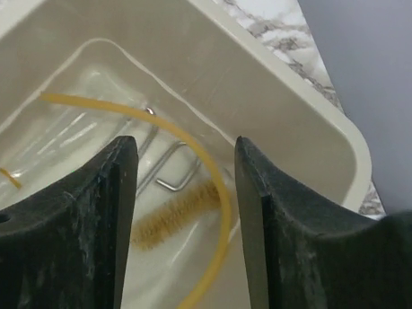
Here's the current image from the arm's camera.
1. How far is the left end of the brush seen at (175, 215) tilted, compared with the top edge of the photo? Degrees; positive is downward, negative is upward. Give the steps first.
Ends: left (131, 243); right (216, 187)
Result: 33
